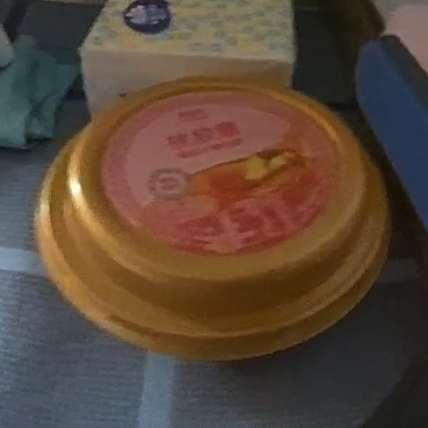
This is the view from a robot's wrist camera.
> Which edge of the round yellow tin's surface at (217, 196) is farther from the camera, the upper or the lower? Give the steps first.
Normal (right, down, forward): (0.05, -0.60, -0.80)
Result: The upper edge
